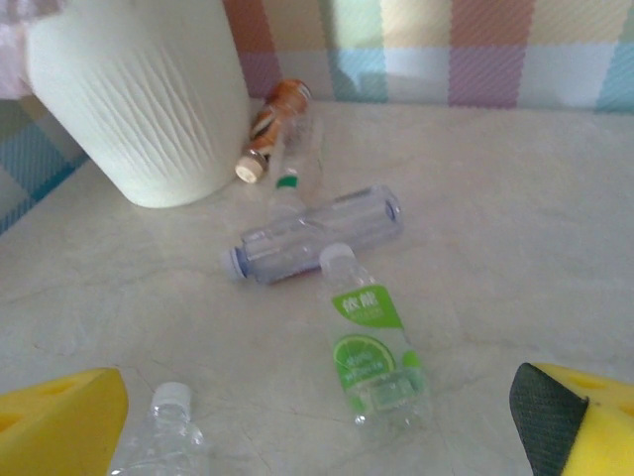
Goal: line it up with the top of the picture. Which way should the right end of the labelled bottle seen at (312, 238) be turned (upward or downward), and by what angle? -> turn it 21° down
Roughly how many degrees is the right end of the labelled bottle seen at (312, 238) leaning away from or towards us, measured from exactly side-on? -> 6° away
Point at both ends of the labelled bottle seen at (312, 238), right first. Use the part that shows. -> (399, 204) and (225, 272)
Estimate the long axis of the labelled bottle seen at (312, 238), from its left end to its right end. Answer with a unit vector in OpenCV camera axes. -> [0.93, -0.36, 0.10]
